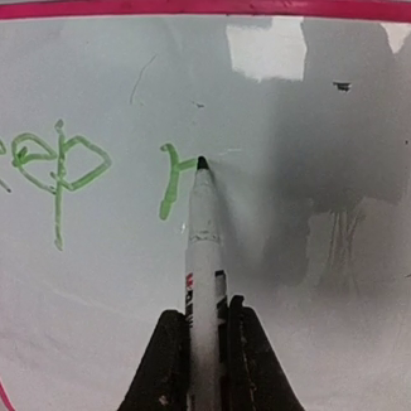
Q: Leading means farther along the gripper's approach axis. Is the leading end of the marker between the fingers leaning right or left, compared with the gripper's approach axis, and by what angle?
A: left by 1 deg
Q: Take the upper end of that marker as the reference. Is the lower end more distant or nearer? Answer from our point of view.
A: nearer
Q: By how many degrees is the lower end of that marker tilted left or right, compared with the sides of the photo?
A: right by 2 deg
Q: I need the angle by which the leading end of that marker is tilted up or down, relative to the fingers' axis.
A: down by 7 deg
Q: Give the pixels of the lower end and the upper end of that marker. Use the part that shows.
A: 209,410 and 202,156
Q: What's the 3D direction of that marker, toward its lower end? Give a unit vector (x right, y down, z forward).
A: x=0.02, y=0.53, z=-0.85
